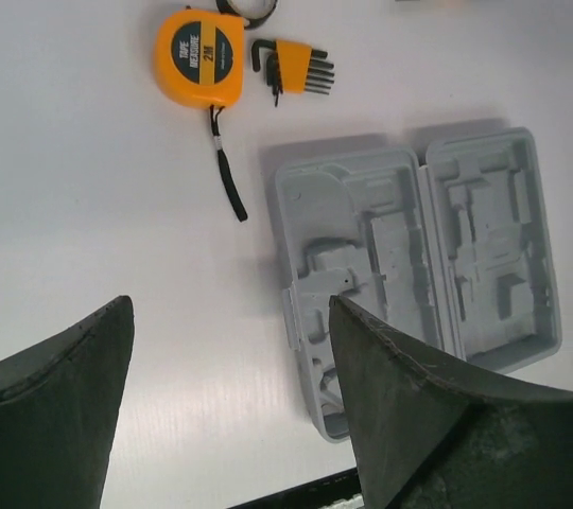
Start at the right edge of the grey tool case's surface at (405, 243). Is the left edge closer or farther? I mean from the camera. closer
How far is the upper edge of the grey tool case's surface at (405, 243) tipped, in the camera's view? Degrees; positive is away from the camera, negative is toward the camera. 2
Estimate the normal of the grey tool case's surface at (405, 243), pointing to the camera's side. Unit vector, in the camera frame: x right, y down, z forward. x=0.44, y=-0.01, z=-0.90
